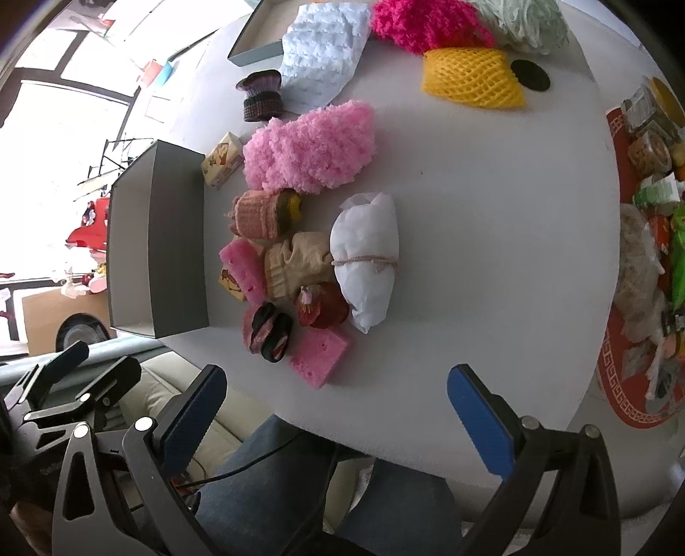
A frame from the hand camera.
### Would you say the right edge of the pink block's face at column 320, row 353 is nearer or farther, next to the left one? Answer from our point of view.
Nearer.

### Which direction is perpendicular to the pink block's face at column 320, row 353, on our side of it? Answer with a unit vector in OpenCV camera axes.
x=-0.43, y=-0.04, z=-0.90

